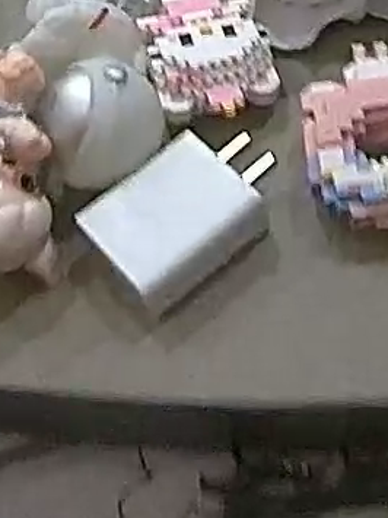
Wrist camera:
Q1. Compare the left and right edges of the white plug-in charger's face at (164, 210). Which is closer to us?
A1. the right edge

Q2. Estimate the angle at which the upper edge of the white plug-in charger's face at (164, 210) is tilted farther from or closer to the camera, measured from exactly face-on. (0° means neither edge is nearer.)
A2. farther from the camera by 27°

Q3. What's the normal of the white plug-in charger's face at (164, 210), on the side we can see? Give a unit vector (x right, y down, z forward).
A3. (-0.18, -0.40, -0.90)

